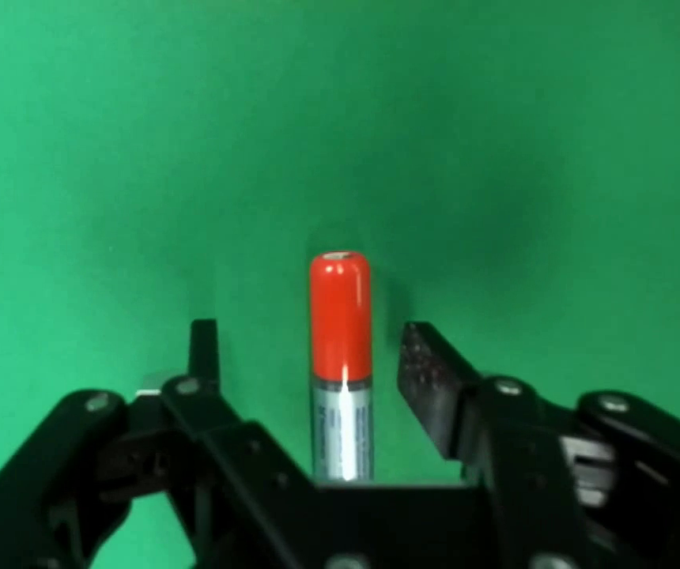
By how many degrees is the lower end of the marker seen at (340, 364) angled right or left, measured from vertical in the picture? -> Right by 1 degree.
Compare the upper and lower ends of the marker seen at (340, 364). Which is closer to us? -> The upper end.
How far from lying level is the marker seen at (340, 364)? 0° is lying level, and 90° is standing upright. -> 3 degrees.
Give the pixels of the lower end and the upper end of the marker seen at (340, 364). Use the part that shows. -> (342, 482) and (339, 252)
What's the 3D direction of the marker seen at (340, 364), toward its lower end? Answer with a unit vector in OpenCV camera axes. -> [0.02, 0.98, 0.21]
